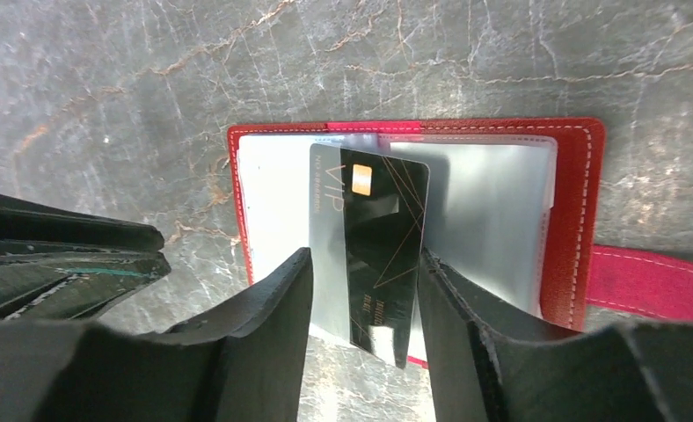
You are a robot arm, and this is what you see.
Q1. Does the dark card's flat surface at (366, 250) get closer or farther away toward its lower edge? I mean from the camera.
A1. farther away

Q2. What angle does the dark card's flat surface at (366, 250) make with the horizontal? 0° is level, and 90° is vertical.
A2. 1°

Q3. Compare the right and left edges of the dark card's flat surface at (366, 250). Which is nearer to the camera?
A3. the right edge

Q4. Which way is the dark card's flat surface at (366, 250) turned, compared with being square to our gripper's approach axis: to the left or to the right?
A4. to the left

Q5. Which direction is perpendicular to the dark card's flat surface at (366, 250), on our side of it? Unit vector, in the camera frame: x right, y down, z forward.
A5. x=-0.54, y=0.25, z=-0.80

